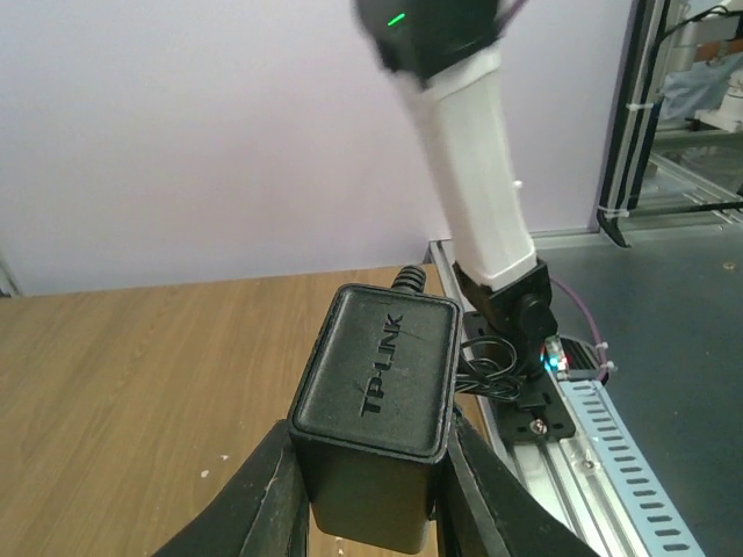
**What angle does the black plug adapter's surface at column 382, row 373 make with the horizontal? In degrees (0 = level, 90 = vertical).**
15 degrees

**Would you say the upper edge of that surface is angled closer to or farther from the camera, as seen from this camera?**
farther

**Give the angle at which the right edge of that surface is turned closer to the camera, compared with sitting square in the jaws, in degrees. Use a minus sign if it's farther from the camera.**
1

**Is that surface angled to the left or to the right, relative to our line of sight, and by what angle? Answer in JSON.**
{"direction": "left", "degrees": 1}

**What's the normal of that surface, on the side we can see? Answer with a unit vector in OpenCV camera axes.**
(-0.03, -0.68, -0.73)

